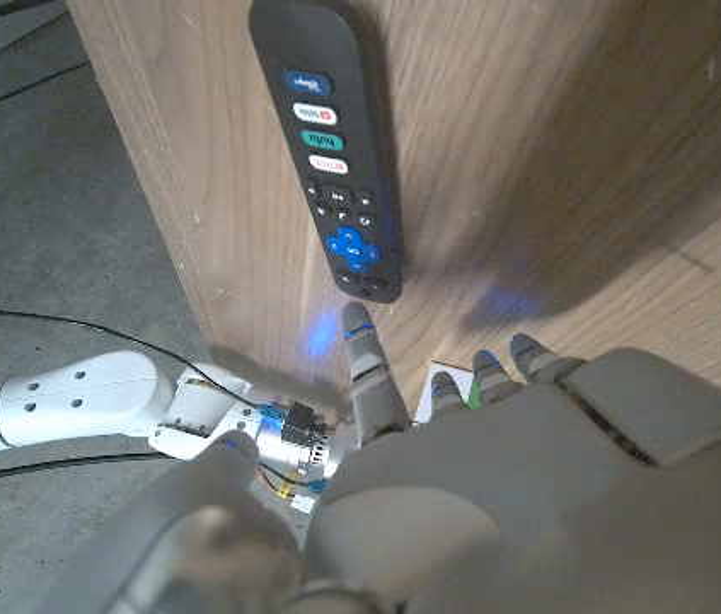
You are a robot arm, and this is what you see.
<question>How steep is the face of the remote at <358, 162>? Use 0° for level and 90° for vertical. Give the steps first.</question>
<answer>Normal (right, down, forward): (-0.33, 0.79, -0.52)
Up: (-0.38, 0.79, -0.48)
Result: 3 degrees.</answer>
